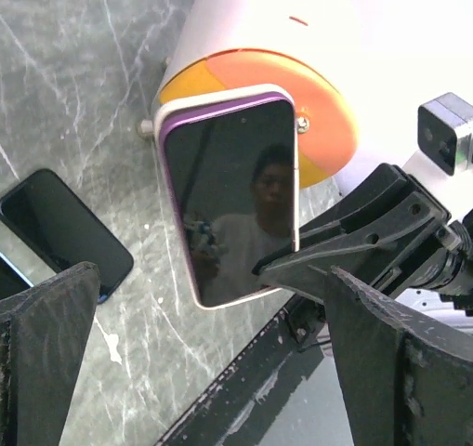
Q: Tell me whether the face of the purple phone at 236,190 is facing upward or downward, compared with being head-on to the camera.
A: Down
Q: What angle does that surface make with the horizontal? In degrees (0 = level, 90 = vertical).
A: 54°
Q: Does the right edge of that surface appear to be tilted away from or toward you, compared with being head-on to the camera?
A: Away
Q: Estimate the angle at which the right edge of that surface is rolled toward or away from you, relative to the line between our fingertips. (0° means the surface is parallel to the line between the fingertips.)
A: 19° away
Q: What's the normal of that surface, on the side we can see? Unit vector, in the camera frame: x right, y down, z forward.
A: x=0.33, y=0.61, z=-0.72
